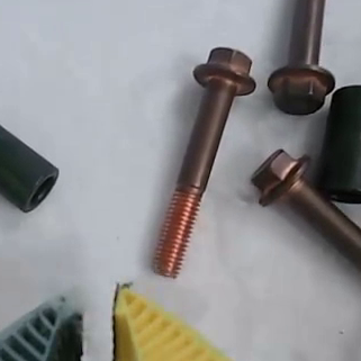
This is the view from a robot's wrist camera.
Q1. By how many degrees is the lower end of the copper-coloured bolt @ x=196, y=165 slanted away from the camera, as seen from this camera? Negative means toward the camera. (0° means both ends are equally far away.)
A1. -14

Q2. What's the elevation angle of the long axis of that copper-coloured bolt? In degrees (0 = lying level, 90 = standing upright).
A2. 4 degrees.

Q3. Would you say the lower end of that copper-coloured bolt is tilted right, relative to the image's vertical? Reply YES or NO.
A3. NO

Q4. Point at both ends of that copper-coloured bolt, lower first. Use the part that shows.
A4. x=163, y=275 and x=233, y=49

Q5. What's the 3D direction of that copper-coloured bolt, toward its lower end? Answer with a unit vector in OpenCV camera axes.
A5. x=-0.29, y=0.94, z=-0.19

